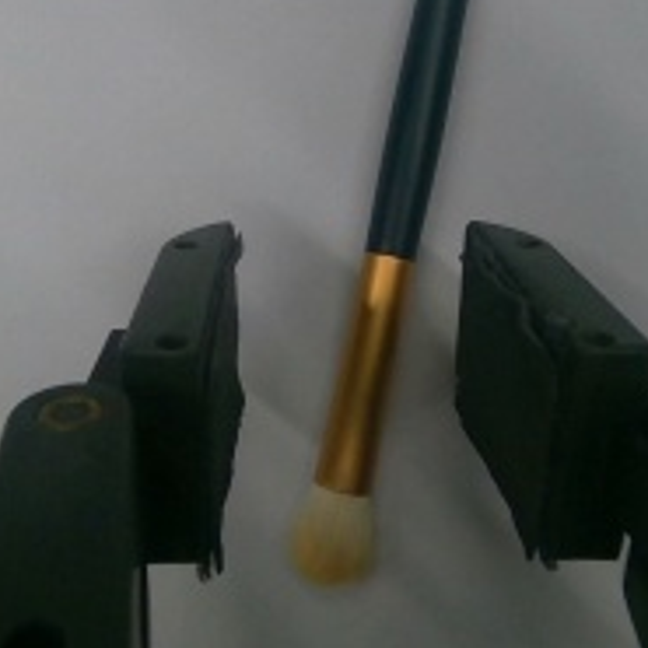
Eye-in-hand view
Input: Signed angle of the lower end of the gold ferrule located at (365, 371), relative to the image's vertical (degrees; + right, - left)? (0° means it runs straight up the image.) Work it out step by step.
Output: Ends: lower (342, 491); upper (387, 256)
Result: -11
